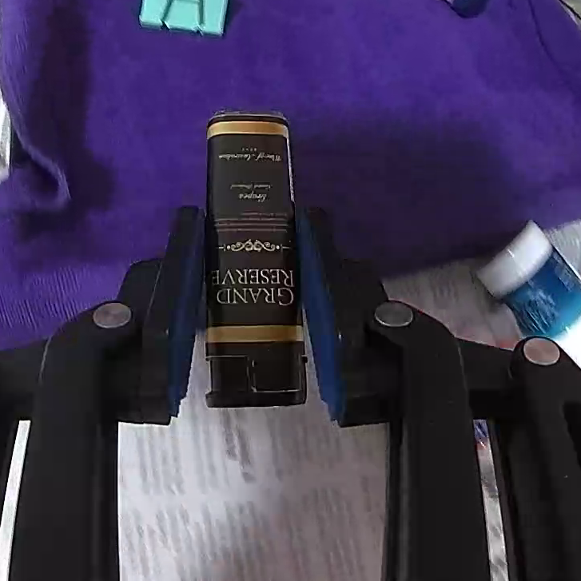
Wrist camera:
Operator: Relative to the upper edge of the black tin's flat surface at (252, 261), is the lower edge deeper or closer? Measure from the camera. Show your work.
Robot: Normal (right, down, forward): [0.19, -0.15, -0.97]
Result: closer
